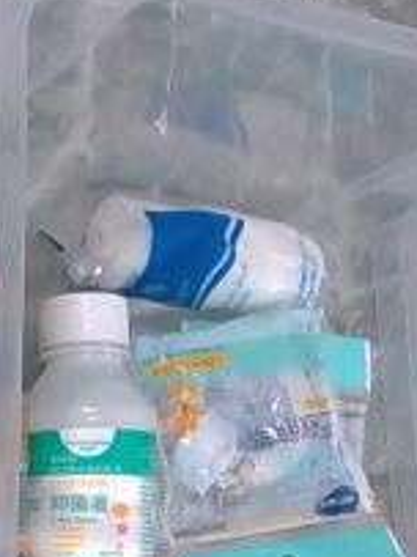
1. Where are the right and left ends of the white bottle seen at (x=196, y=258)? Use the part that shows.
(x=324, y=277) and (x=73, y=241)
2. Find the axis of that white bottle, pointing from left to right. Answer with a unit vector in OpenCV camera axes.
(0.86, 0.15, 0.49)
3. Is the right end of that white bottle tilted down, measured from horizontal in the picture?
yes
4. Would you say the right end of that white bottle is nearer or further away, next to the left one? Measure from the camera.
further away
